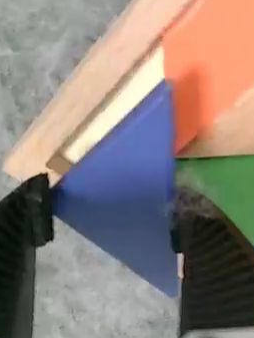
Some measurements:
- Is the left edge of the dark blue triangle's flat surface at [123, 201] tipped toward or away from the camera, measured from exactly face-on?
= Away.
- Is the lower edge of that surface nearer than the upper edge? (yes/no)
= No.
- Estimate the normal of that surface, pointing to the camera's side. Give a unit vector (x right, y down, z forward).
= (-0.15, 0.58, -0.80)
